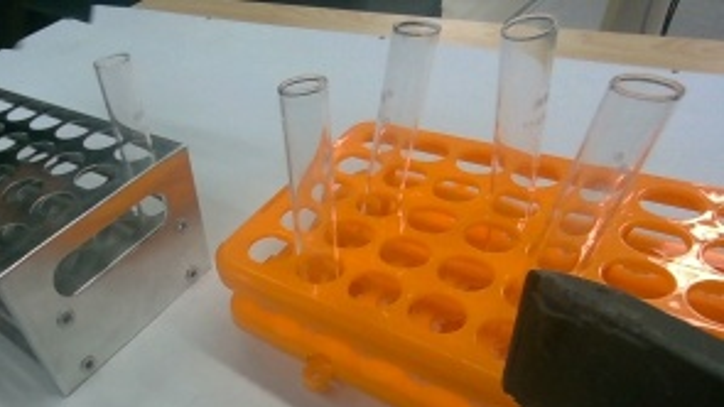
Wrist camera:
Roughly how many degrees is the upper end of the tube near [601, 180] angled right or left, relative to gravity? Right by 1°.
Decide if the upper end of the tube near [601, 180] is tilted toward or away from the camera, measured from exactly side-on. Toward the camera.
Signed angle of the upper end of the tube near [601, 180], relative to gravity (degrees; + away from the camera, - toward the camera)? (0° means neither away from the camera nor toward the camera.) -12
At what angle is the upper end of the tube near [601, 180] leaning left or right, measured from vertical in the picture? Right by 24°.
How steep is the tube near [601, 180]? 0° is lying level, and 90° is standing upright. 78°.
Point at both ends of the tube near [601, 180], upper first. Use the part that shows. [648, 75] and [561, 273]
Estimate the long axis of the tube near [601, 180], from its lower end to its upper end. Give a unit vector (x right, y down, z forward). (-0.06, -0.67, -0.74)
